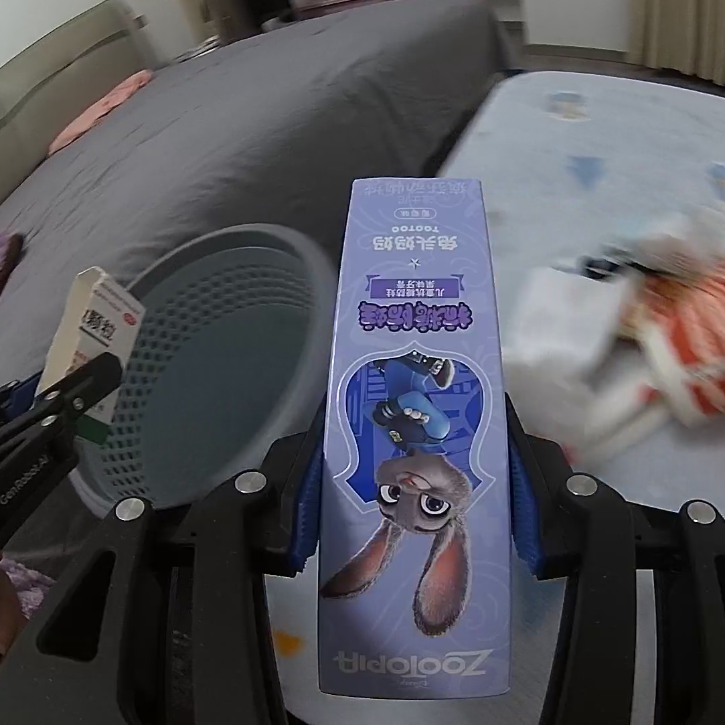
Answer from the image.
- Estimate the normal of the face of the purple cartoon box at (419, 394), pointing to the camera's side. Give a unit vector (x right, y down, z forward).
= (-0.14, -0.35, -0.92)
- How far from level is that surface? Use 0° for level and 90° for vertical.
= 13 degrees
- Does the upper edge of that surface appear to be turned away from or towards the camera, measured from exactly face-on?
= away from the camera
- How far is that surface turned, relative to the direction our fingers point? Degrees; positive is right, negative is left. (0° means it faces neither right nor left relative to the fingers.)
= -2
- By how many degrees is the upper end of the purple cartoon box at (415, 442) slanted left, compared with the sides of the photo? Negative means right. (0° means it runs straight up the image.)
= 0
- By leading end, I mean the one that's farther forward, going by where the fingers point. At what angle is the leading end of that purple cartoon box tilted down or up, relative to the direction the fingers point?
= up by 46 degrees
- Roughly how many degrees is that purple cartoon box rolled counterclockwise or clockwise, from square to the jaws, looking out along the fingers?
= 0 degrees
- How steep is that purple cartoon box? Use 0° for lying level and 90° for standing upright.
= 9 degrees
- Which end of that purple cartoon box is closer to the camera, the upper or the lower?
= the lower end
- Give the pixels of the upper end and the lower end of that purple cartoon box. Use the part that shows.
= (416, 178) and (414, 699)
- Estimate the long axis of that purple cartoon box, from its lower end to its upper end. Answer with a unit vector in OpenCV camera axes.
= (0.06, -0.93, 0.37)
